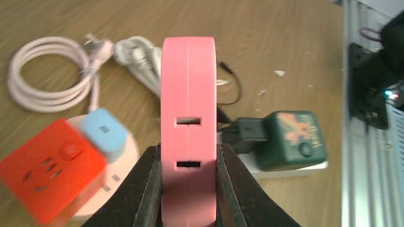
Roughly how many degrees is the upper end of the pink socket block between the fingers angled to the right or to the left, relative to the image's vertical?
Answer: 0 deg
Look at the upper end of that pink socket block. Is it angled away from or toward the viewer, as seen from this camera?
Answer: Toward the viewer
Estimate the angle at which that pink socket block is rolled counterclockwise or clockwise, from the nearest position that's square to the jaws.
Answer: Clockwise by 1 deg
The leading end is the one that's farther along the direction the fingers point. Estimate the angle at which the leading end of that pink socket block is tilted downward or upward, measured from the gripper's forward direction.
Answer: Upward by 60 deg
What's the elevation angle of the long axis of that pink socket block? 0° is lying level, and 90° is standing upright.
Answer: 32 deg
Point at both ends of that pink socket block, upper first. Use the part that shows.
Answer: column 189, row 37 and column 189, row 226
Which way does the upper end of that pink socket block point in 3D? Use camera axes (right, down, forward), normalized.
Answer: (0.00, -1.00, -0.09)
